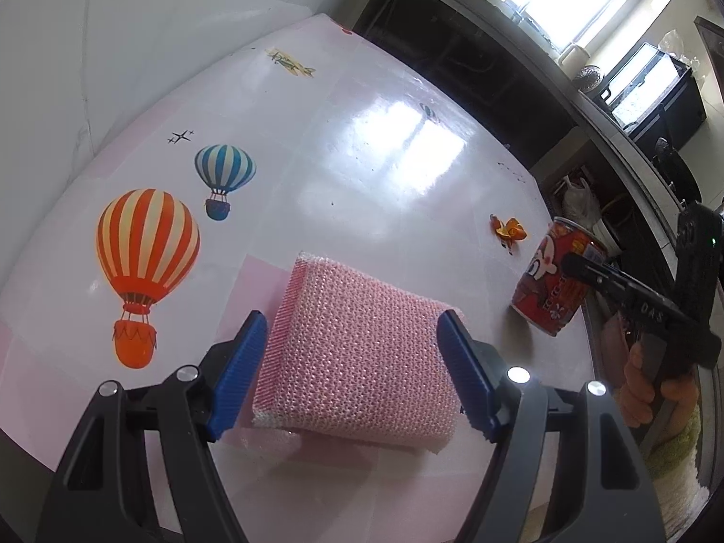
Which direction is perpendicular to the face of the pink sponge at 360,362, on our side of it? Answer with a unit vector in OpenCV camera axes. x=0.41, y=-0.47, z=-0.78
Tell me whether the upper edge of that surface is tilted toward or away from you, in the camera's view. Away
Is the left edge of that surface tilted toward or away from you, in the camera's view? Toward
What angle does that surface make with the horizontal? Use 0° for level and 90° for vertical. 6°
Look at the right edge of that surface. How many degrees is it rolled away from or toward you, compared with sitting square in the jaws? 21° away
